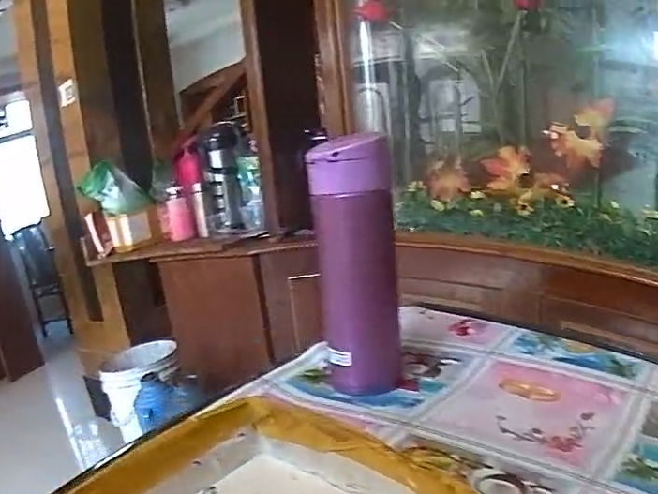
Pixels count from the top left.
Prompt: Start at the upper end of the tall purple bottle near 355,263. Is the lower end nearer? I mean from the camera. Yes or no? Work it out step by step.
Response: Ends: lower 368,394; upper 343,135
Axis, upper to lower (right, down, forward): x=0.11, y=0.98, z=0.14
Result: No

